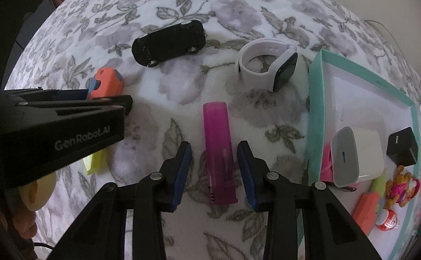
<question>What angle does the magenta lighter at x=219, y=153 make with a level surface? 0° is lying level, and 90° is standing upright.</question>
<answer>1°</answer>
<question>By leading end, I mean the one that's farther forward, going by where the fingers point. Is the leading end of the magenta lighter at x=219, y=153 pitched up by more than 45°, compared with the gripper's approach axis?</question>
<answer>yes</answer>
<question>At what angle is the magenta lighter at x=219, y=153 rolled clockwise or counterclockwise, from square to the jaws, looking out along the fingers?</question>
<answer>counterclockwise by 6°</answer>
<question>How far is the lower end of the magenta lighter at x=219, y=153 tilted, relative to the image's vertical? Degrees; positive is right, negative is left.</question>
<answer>5</answer>
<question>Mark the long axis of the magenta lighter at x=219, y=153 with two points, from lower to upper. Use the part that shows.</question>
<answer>x=223, y=204 and x=215, y=101</answer>
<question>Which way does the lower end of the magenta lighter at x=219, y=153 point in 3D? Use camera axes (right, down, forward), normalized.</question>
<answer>[0.07, 0.97, -0.21]</answer>
